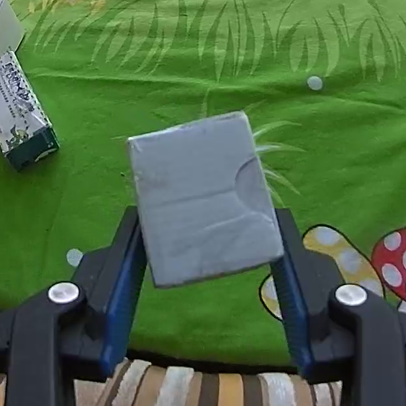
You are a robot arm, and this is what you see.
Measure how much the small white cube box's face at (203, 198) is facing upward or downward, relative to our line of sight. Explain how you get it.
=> Normal (right, down, forward): x=0.00, y=-0.18, z=-0.98
Result: Upward by 11 degrees
